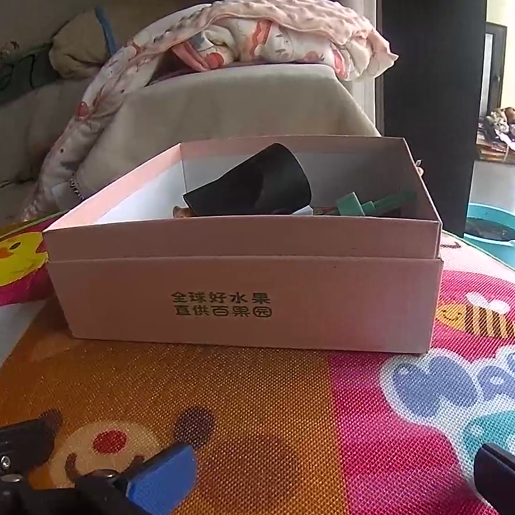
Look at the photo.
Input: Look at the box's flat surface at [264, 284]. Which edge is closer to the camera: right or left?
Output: the right edge
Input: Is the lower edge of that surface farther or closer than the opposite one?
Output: farther
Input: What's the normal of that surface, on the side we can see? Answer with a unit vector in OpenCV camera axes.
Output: (-0.20, 0.40, -0.89)
